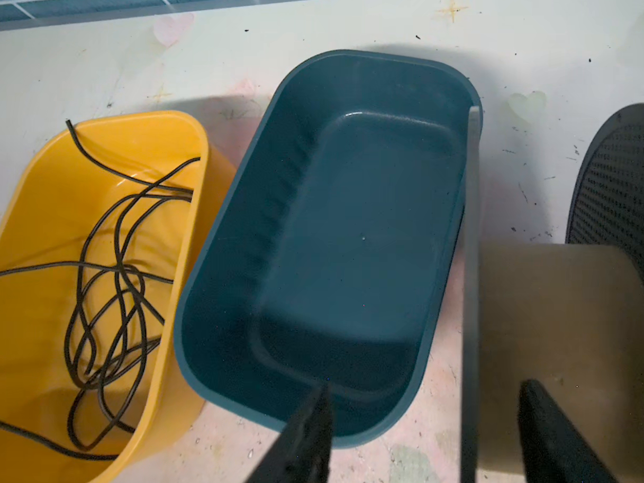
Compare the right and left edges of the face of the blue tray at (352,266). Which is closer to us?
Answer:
Right.
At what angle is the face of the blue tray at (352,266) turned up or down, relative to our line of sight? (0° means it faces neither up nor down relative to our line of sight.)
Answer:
Up by 13 degrees.
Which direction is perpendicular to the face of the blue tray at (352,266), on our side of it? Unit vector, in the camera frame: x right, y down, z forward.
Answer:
(-0.37, -0.27, -0.89)
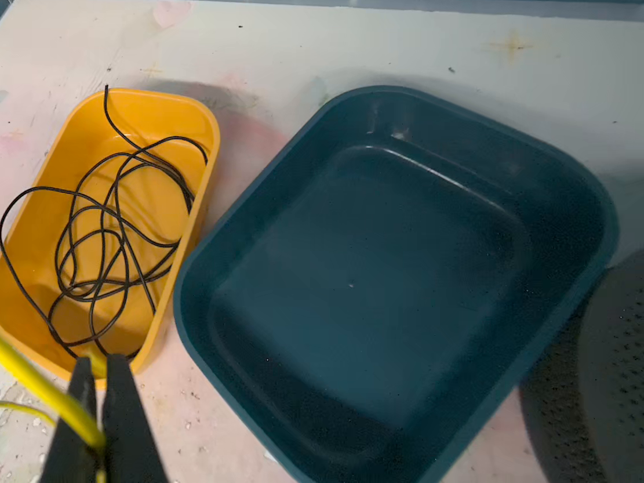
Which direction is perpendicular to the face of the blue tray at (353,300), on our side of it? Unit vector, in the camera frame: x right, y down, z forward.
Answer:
(0.06, -0.33, -0.94)
